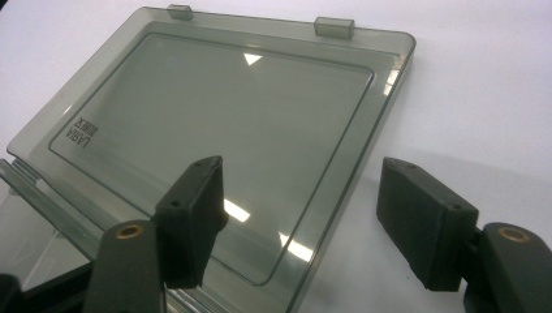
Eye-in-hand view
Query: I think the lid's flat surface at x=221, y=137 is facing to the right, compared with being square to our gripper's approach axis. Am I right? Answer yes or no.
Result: No
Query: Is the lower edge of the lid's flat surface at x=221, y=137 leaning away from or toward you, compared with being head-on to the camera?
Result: Toward
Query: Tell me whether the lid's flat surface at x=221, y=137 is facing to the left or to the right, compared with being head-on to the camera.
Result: Left
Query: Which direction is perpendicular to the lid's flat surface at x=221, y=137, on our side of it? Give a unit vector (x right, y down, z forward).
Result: (-0.34, -0.35, -0.87)
